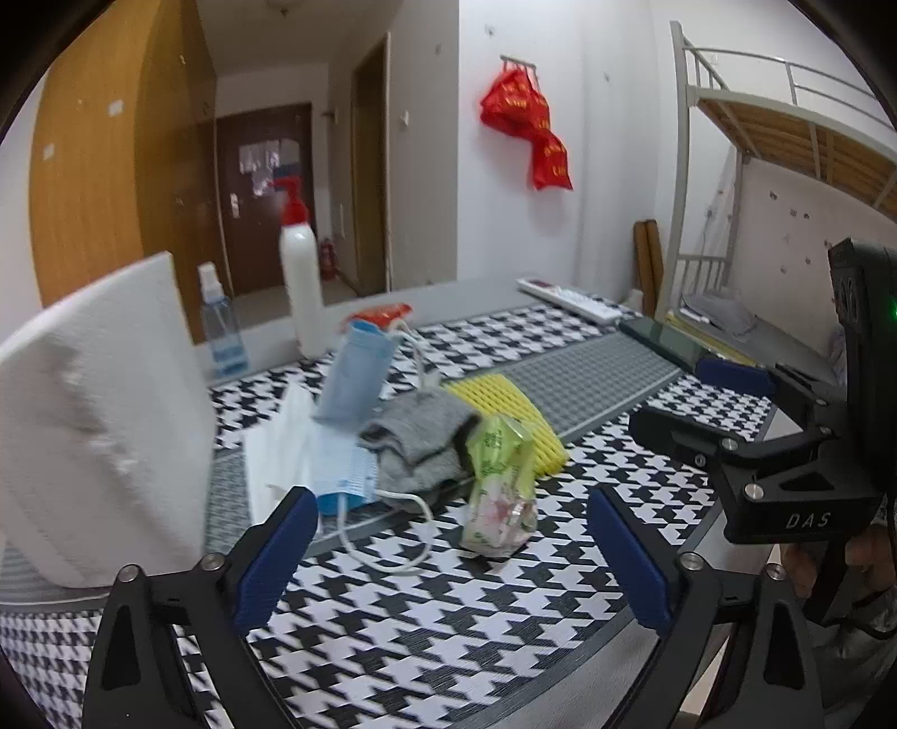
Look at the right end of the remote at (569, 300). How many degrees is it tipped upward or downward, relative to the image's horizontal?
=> 21° downward
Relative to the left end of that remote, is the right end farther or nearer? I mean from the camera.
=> nearer
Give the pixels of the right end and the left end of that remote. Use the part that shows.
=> (620, 320) and (517, 281)
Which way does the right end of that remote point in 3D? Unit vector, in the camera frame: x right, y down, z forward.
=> x=0.56, y=0.40, z=-0.72
